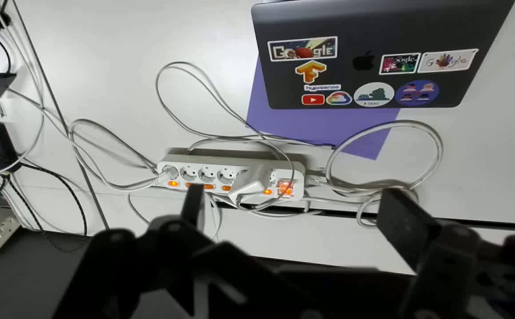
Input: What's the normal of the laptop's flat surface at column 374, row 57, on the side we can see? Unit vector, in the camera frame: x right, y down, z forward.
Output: (-0.14, 0.84, -0.53)
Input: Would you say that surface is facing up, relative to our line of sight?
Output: Nope.
